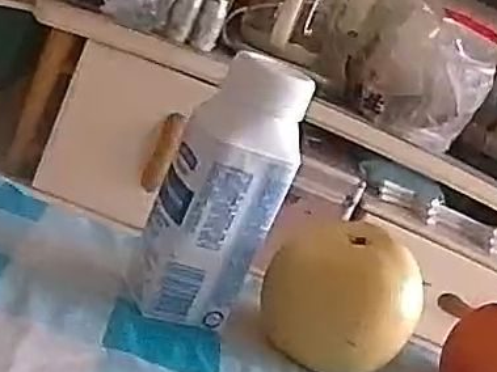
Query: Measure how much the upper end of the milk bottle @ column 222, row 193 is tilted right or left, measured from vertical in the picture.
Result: Right by 23 degrees
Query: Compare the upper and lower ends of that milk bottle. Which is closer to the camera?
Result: The upper end
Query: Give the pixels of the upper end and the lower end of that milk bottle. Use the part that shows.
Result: column 277, row 62 and column 167, row 325
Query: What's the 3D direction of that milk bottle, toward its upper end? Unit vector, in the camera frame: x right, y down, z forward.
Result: x=0.38, y=-0.90, z=-0.20
